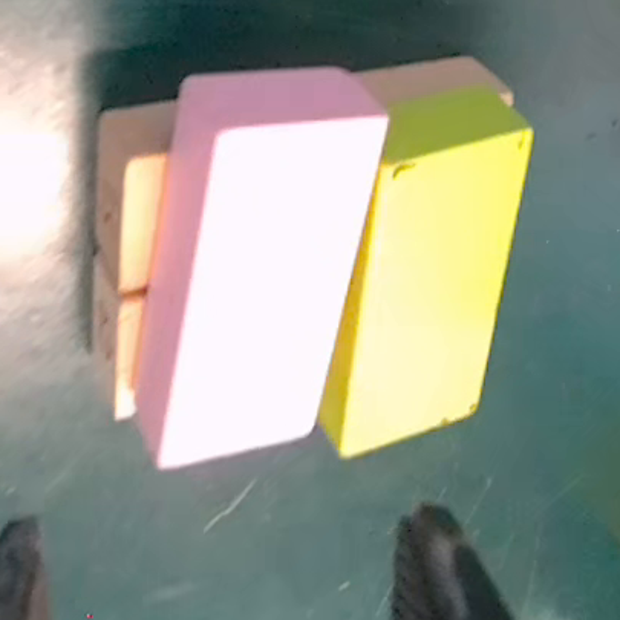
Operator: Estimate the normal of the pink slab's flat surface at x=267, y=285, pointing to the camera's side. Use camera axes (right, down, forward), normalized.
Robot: x=0.43, y=0.61, z=-0.66
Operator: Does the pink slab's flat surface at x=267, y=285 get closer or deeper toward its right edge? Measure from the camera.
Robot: Deeper
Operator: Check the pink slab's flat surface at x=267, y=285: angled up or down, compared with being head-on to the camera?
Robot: Down
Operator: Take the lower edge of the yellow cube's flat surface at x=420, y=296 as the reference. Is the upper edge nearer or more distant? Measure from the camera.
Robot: Nearer
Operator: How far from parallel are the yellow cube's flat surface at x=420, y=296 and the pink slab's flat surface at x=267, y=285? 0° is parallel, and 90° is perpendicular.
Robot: 2°
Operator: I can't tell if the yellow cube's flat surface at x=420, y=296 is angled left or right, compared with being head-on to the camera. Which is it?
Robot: Right
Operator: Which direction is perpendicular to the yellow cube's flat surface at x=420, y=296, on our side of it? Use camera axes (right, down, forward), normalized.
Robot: x=0.46, y=0.61, z=-0.65
